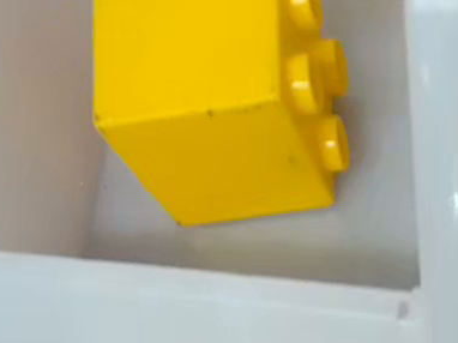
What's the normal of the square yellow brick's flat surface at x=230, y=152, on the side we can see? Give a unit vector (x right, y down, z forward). [-0.05, 0.83, -0.56]
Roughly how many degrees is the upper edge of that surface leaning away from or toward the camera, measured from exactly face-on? Toward the camera by 55 deg.
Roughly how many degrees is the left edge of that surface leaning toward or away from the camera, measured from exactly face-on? Away from the camera by 5 deg.
